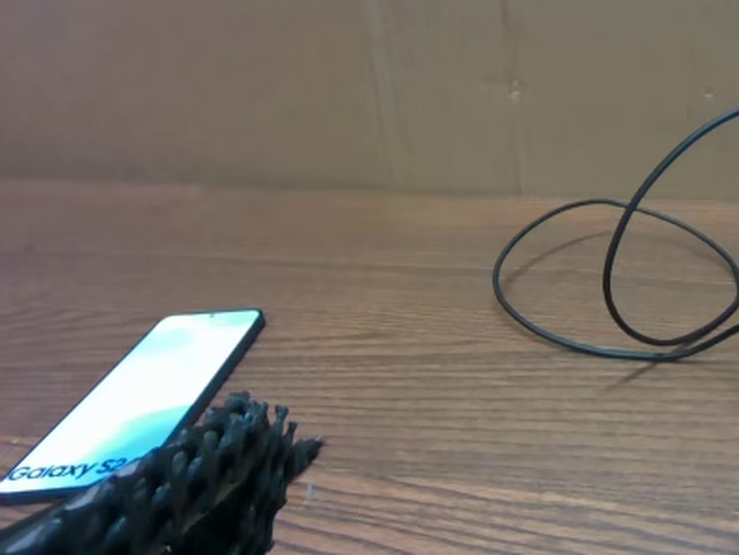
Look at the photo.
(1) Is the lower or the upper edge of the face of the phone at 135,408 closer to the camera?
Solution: lower
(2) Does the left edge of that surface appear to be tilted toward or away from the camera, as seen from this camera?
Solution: away
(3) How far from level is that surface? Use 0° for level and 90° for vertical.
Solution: 1°
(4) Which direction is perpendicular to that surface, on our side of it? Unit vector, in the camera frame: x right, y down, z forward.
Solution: [-0.21, -0.86, -0.48]
